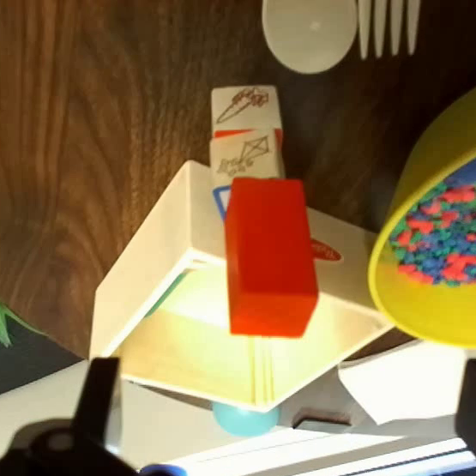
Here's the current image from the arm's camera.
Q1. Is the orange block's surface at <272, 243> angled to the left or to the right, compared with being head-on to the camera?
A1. right

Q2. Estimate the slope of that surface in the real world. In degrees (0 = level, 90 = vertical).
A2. 89°

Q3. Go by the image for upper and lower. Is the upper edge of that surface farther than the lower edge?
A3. yes

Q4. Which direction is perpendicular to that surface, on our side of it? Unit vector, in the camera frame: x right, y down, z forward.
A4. [0.09, -0.65, -0.76]

